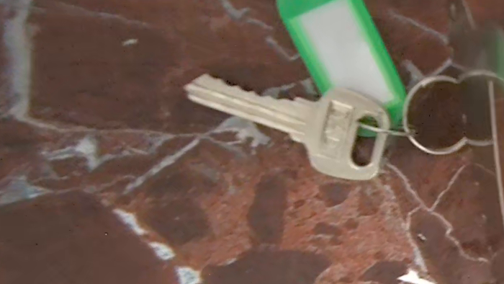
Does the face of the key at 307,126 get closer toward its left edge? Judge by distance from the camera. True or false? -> False
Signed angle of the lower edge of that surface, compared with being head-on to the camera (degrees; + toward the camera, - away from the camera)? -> -5
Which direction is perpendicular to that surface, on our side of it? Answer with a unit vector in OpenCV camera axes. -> x=-0.40, y=0.11, z=-0.91
